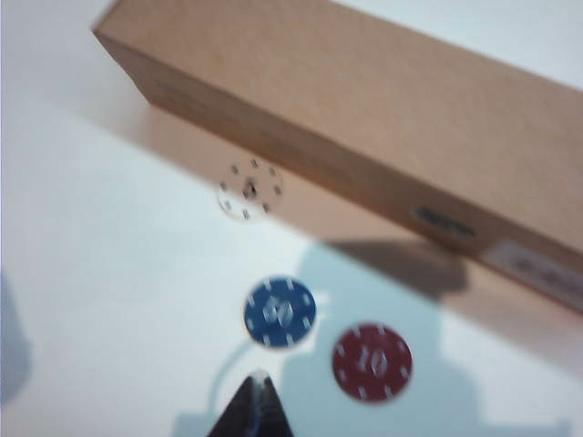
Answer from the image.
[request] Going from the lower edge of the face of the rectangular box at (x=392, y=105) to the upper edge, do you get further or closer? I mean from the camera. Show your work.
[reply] Normal (right, down, forward): (-0.15, -0.27, -0.95)
Result: further
